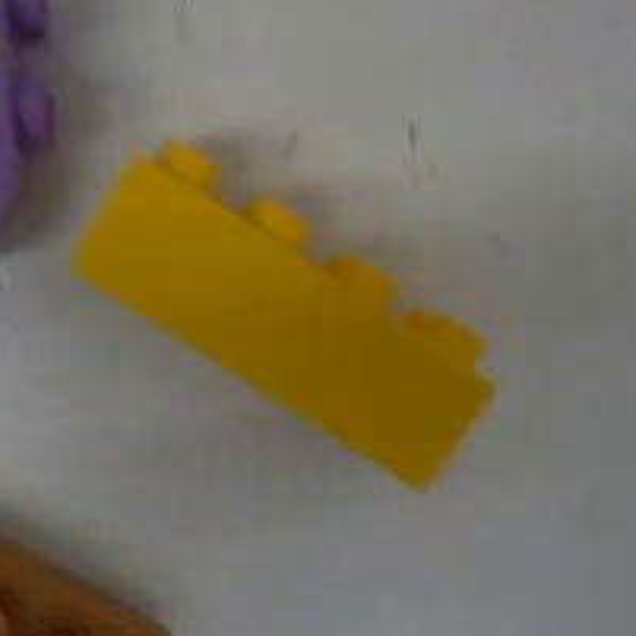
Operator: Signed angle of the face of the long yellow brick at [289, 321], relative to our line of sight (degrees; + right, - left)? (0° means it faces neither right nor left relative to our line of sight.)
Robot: 6
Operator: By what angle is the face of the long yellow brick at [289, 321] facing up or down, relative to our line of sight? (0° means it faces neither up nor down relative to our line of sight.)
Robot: down by 3 degrees
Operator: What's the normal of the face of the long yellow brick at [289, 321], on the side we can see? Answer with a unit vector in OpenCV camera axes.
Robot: x=0.13, y=0.05, z=-0.99
